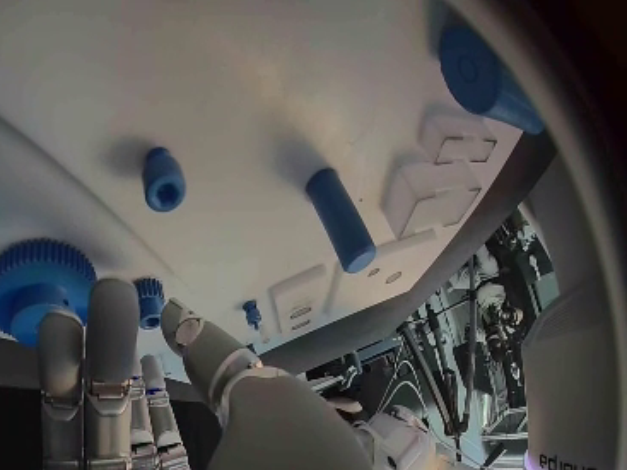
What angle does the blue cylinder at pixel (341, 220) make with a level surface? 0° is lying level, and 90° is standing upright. 88 deg
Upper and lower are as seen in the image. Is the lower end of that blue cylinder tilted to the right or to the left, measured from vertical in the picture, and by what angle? Right by 27 deg
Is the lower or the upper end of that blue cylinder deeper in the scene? Upper
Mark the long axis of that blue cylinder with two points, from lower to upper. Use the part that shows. (364, 268) and (316, 173)
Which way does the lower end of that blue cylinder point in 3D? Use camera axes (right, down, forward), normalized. x=0.43, y=0.78, z=-0.46
